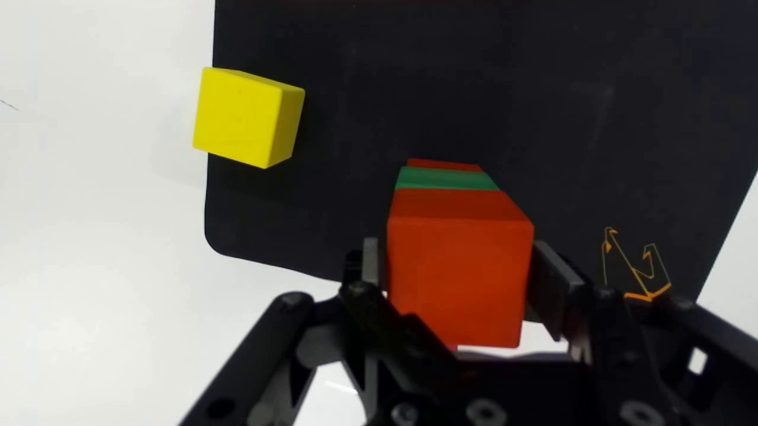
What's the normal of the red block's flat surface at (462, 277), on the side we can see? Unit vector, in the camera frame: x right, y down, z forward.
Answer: [-0.08, 0.26, -0.96]
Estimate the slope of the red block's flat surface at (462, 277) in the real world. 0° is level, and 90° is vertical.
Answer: 2 deg
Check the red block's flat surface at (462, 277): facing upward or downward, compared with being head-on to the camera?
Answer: downward
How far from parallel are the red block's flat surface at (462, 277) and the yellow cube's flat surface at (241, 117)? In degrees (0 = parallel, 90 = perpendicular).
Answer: 3 deg
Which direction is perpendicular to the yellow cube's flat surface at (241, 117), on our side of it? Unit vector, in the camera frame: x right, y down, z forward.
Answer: [-0.12, 0.28, -0.95]
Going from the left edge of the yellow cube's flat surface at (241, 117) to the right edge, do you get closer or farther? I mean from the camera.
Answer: closer
